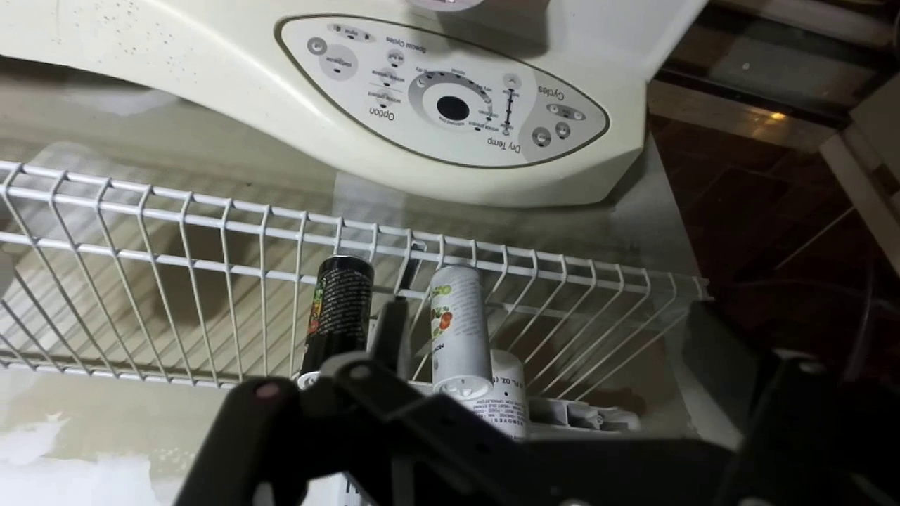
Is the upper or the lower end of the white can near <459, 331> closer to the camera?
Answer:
the lower end
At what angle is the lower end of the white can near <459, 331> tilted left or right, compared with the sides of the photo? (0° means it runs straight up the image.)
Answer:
4° right
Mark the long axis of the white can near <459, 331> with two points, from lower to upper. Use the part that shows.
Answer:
<463, 400> and <455, 265>
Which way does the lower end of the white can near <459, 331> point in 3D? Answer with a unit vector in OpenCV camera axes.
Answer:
[0.05, 0.82, -0.57]
